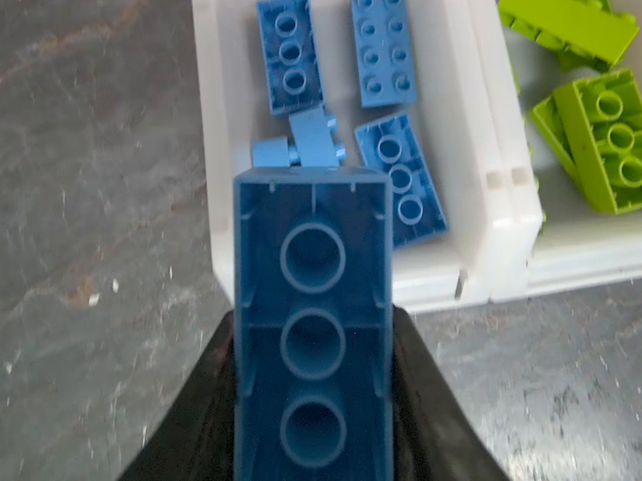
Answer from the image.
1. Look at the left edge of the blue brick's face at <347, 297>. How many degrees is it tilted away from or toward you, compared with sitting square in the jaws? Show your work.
Normal (right, down, forward): (-0.04, 0.23, -0.97)
Line between the fingertips: (1.00, -0.01, 0.02)
Result: 3 degrees away from me
